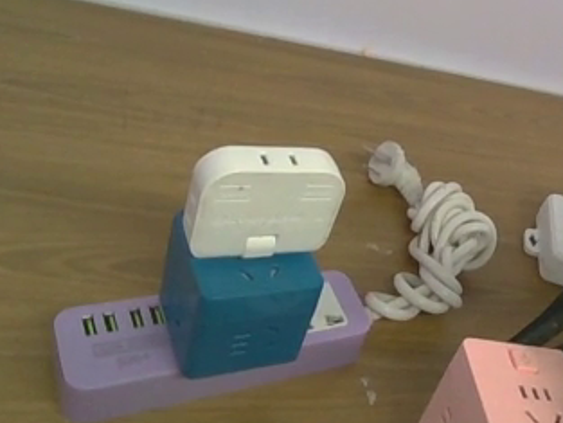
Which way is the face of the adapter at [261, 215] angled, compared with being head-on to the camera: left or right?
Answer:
right
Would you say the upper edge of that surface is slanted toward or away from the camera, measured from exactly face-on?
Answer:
toward the camera
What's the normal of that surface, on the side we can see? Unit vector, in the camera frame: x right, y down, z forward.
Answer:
[0.26, 0.69, -0.67]
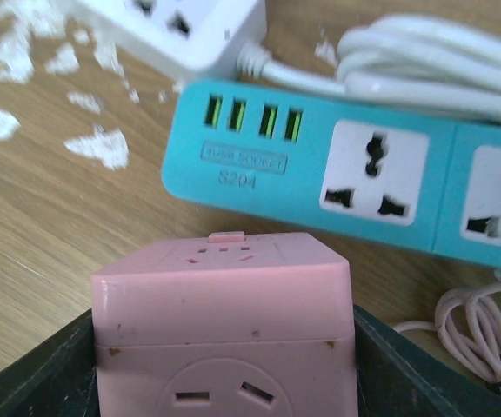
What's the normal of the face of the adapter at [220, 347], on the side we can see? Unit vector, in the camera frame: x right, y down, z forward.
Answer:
[0.02, 0.02, -1.00]
